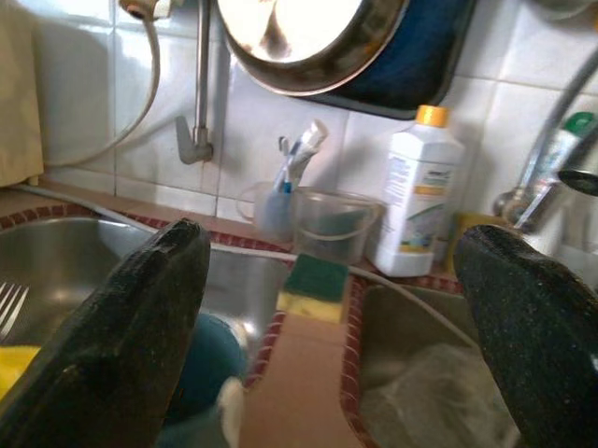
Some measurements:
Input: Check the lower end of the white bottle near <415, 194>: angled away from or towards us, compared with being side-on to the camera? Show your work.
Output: Ends: lower <396, 278>; upper <435, 106>
Axis, upper to lower (right, down, forward): x=-0.14, y=0.95, z=0.28
Result: away from us
